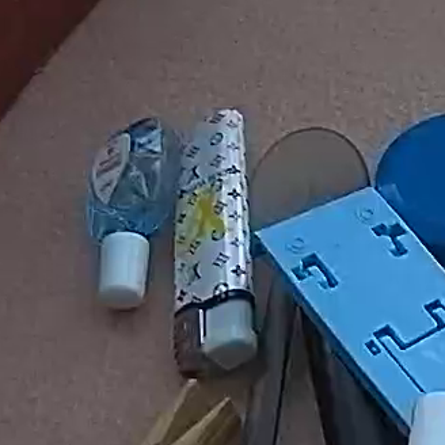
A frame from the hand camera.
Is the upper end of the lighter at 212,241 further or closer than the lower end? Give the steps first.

Ends: upper 216,109; lower 213,374
Axis, lower to upper (right, down, forward): [0.00, -0.77, 0.64]
Result: Further

